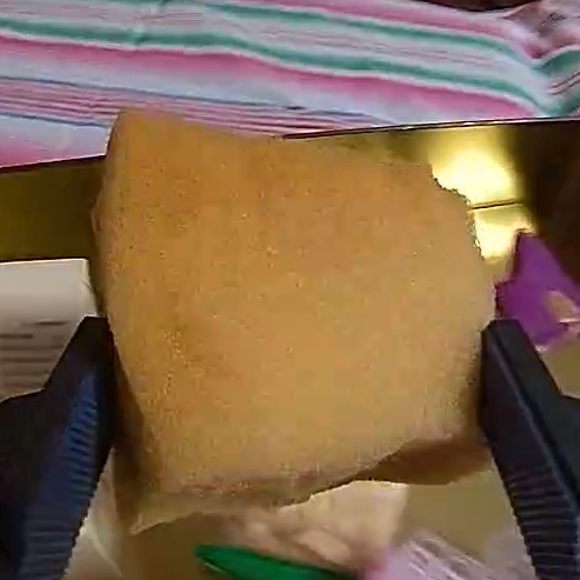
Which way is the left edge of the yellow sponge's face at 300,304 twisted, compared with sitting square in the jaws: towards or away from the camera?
Towards.
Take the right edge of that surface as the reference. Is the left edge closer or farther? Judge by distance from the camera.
Closer.
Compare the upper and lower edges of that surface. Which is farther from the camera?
Upper.
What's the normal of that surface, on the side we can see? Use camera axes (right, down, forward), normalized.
(0.33, -0.43, -0.84)
